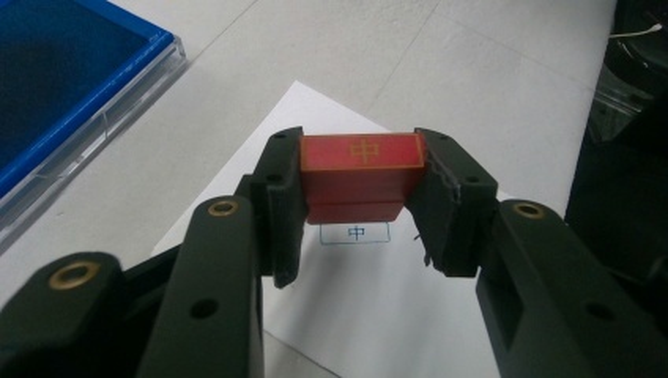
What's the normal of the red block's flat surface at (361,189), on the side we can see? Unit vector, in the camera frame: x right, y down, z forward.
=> x=0.05, y=0.90, z=-0.43
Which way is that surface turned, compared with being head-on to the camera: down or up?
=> Down
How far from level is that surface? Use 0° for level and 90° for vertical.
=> 89°
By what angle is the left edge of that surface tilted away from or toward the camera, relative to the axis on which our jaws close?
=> 3° toward the camera
